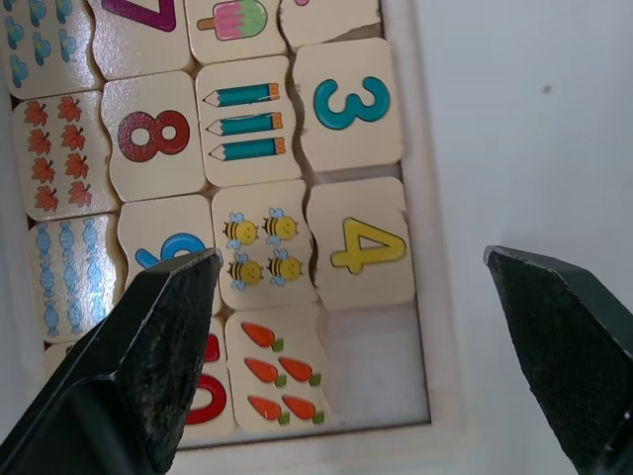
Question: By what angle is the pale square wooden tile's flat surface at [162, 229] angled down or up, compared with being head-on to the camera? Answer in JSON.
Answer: {"direction": "down", "degrees": 1}

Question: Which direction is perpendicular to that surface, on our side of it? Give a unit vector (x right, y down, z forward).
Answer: x=-0.06, y=0.03, z=-1.00

